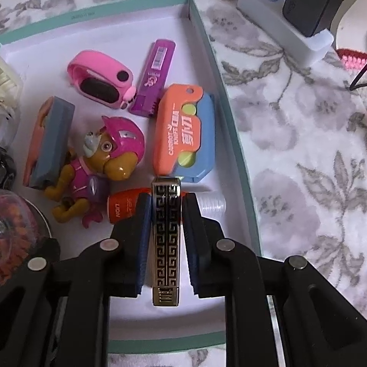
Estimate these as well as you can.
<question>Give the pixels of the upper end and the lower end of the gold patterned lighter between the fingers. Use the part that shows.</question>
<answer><167, 178> and <165, 306></answer>
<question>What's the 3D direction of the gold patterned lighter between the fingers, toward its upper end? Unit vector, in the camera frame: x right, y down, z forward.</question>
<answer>(0.02, -0.99, -0.15)</answer>
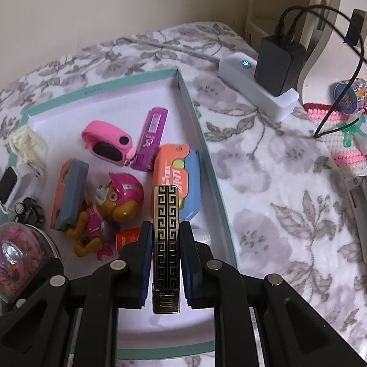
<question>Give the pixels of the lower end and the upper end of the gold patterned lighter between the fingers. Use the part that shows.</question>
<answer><167, 313> and <165, 185></answer>
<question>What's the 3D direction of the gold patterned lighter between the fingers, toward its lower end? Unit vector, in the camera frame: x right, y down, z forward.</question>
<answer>(0.06, 0.92, -0.38)</answer>
